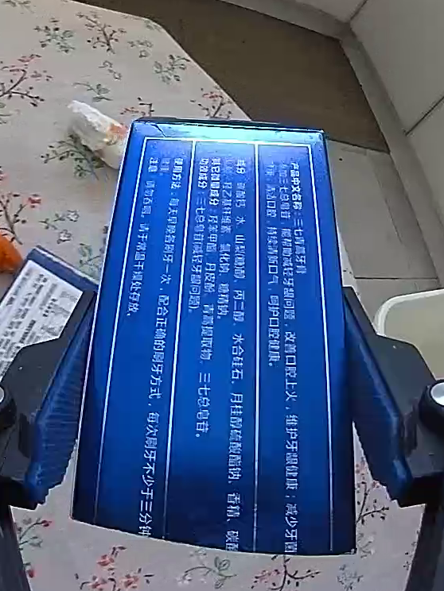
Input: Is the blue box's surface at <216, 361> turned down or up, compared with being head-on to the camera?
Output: Up
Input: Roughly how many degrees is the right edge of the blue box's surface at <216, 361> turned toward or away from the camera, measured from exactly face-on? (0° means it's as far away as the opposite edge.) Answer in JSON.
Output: {"direction": "none", "degrees": 0}
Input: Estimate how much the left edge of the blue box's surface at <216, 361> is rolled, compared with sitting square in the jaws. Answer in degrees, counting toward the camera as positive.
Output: -1
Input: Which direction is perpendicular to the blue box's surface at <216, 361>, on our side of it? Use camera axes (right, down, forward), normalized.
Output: [0.01, -0.40, -0.92]
